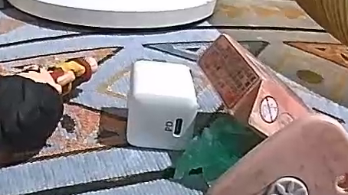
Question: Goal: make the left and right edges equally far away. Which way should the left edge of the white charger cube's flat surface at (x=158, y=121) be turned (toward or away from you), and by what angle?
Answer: 0 deg.

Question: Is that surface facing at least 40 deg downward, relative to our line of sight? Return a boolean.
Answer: False

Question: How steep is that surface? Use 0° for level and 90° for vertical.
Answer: 86 deg.

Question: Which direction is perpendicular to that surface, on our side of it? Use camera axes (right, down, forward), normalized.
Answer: x=0.03, y=0.48, z=-0.88

